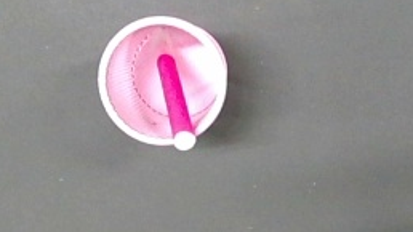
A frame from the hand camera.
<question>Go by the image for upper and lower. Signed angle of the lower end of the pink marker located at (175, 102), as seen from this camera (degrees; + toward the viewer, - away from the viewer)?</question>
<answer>48</answer>
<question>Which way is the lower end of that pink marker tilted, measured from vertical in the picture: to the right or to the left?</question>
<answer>right</answer>
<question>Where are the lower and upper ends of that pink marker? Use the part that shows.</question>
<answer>(187, 149) and (164, 54)</answer>
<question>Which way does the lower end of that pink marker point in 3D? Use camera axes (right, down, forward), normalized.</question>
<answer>[0.19, 0.67, -0.72]</answer>
